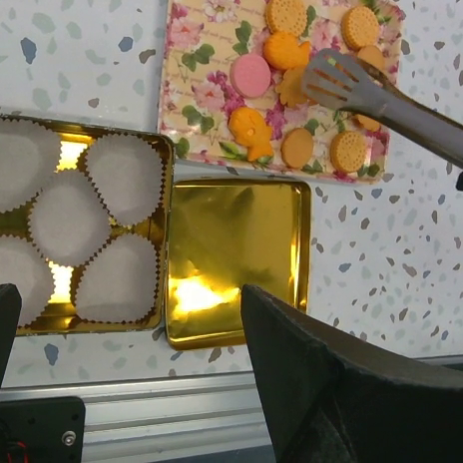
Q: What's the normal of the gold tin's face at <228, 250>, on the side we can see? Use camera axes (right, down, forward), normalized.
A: (0.53, 0.10, -0.85)
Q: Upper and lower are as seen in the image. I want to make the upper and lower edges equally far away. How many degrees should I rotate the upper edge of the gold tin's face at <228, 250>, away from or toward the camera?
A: turn it 10° away from the camera
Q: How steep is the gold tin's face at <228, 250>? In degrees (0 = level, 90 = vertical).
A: 0°
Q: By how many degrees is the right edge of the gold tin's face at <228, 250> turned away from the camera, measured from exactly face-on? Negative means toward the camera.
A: 32
